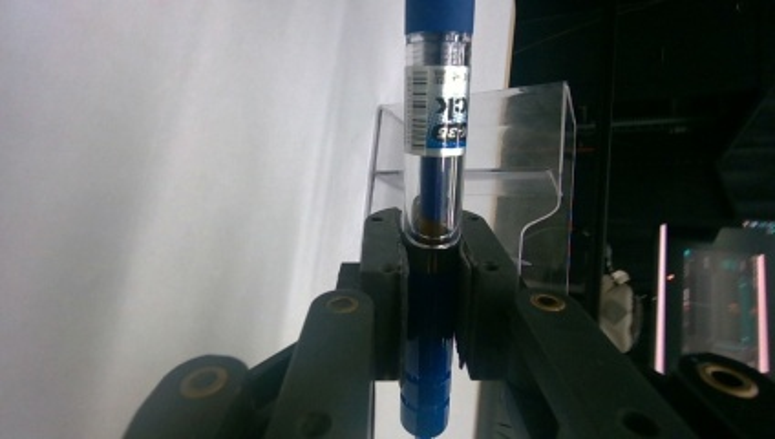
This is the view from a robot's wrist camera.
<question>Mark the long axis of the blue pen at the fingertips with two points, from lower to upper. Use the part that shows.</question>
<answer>[427, 438] and [439, 0]</answer>
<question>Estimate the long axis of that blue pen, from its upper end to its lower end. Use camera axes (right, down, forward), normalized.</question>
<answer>[0.00, 0.96, 0.26]</answer>
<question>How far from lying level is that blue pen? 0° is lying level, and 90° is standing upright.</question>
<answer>5°</answer>
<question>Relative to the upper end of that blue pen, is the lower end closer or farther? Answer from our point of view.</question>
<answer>farther</answer>
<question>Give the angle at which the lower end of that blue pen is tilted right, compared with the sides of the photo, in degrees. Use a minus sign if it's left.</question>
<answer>-2</answer>
